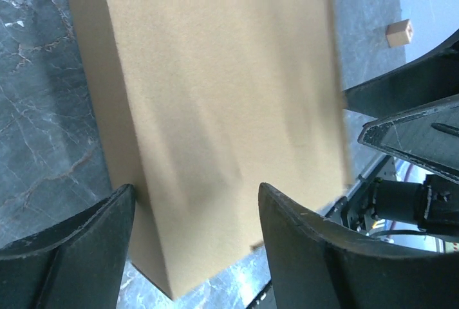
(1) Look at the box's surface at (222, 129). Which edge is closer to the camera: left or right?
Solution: the left edge
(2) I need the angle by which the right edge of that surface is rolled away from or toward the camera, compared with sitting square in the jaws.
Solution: 35° away from the camera
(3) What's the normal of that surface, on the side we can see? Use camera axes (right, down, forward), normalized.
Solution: x=0.66, y=0.03, z=-0.75
